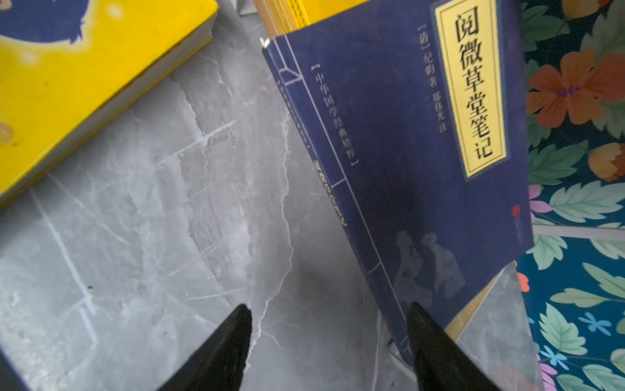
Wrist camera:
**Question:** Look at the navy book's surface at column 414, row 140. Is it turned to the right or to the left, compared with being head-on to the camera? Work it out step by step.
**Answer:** Normal (right, down, forward): (0.27, 0.16, -0.95)
Result: Right.

